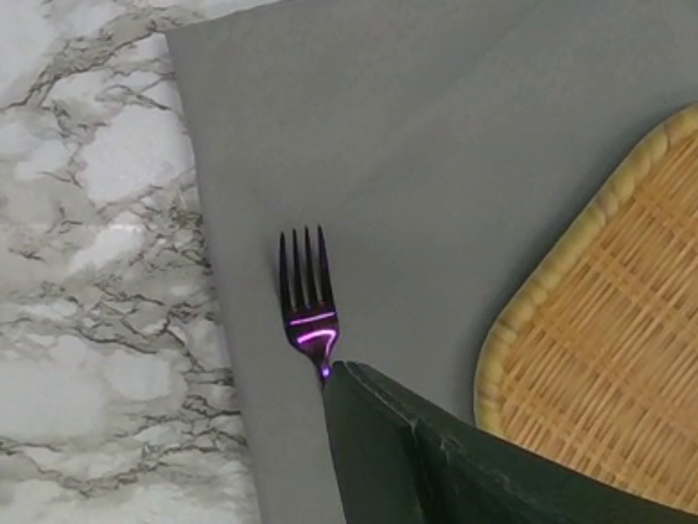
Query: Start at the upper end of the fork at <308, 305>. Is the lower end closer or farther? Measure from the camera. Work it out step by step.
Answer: Ends: lower <323, 381>; upper <294, 230>
Axis, upper to lower (right, down, forward): x=0.18, y=0.97, z=0.13
Result: farther
